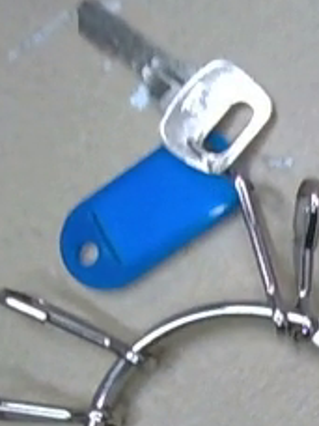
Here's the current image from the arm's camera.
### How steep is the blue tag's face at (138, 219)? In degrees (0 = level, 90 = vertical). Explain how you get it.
Normal (right, down, forward): (-0.48, -0.17, -0.86)
Up: (-0.45, -0.17, -0.88)
Result: 2°.

